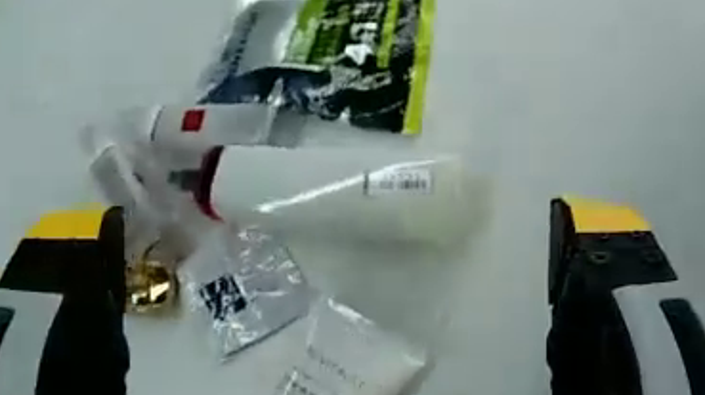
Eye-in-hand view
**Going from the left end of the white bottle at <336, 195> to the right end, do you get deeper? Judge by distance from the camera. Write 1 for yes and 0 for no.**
0

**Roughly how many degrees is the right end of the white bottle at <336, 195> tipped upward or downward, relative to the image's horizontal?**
4 degrees down.

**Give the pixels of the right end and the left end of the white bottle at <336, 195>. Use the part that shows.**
<477, 198> and <196, 180>

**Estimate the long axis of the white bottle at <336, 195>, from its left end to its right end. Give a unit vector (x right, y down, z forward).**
[0.97, 0.06, -0.24]

